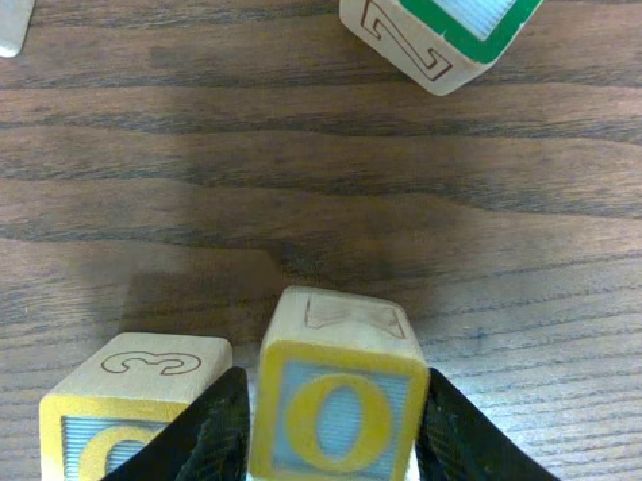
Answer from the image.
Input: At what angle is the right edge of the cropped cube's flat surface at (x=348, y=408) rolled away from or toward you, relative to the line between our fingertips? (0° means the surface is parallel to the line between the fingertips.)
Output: 1 degree toward
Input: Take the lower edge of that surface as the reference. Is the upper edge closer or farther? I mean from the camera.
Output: closer
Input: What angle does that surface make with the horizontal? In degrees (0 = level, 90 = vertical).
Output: 5 degrees
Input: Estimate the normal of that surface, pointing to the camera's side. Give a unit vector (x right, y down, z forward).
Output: [-0.03, 0.09, -1.00]
